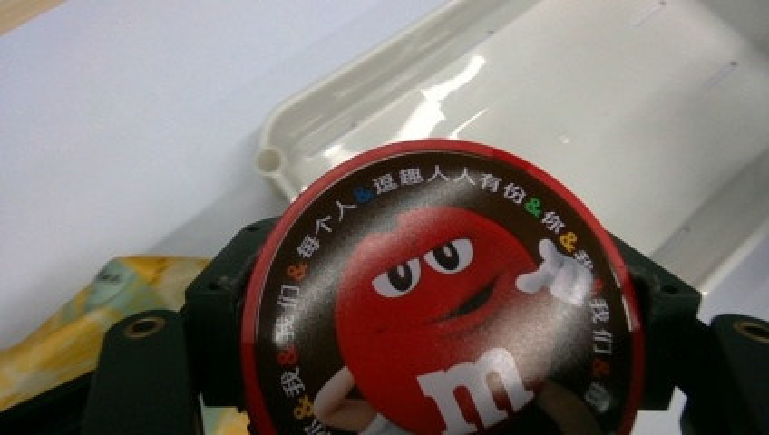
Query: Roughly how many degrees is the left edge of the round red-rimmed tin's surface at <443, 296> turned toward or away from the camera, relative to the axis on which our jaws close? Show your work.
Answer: Normal (right, down, forward): [0.04, -0.16, -0.99]
Line between the fingertips: [1.00, 0.00, 0.00]
Result: toward the camera by 2 degrees
